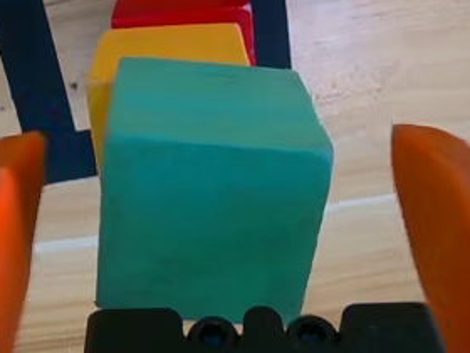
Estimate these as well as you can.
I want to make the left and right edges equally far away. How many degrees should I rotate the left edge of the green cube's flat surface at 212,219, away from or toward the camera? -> Turn it 1° away from the camera
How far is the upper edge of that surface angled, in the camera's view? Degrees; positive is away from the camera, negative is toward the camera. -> -33
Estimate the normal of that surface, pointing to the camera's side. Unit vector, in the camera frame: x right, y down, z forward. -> [0.04, 0.48, -0.87]
